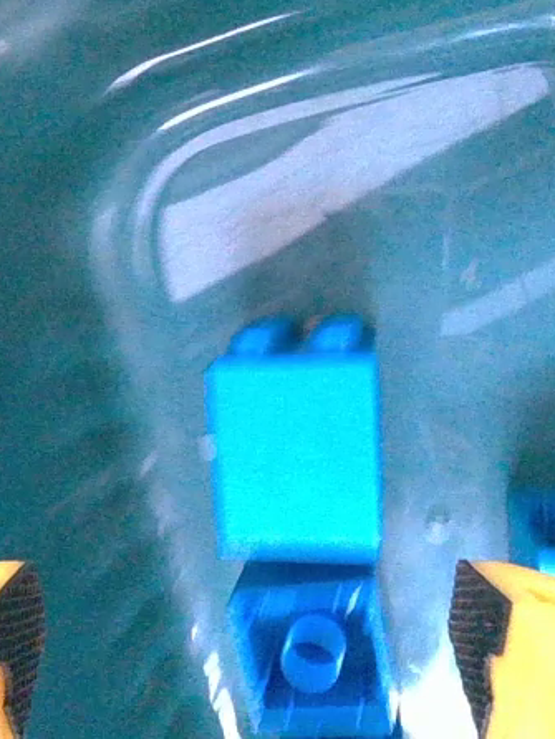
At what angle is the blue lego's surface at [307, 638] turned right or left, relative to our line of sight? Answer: Left by 9 deg
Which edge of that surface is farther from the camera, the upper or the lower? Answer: The lower edge
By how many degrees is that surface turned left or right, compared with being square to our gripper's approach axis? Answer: Left by 12 deg
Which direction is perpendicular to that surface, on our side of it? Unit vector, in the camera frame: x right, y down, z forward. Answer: x=-0.15, y=0.24, z=-0.96
